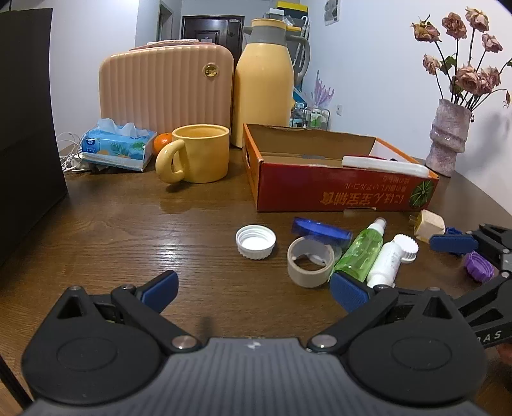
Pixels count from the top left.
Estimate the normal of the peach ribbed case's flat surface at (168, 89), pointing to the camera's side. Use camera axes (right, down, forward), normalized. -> [0.14, 0.53, -0.84]
